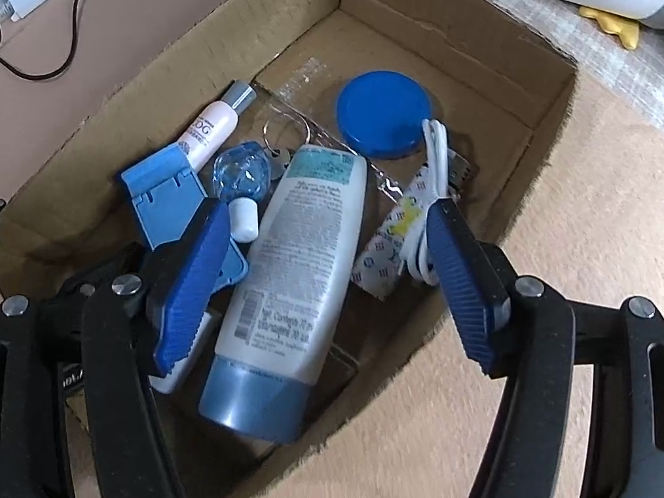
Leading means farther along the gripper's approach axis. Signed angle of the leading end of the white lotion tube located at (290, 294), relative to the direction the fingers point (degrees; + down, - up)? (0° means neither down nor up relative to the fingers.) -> -35
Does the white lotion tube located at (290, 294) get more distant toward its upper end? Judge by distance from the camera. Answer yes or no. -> Yes
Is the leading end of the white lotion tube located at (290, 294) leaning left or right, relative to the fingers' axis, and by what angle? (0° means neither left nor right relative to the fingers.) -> Right by 18°
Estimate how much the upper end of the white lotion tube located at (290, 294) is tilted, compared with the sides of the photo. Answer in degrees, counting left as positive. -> -18
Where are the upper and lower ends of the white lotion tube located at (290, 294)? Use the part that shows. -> (335, 148) and (243, 436)
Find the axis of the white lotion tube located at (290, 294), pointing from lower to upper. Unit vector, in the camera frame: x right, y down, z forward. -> [0.25, -0.91, 0.32]
